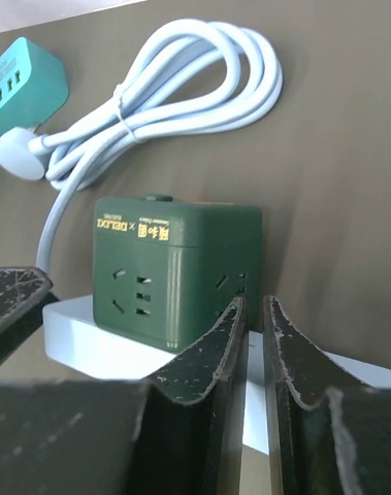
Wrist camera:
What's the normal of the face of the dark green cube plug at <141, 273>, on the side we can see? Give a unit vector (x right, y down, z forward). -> (-0.63, 0.05, -0.77)
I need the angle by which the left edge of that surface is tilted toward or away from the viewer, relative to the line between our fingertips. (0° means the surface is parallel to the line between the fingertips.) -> Away by 30 deg
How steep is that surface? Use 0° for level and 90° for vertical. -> 15 deg
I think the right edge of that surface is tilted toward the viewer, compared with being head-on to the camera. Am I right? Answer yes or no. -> Yes
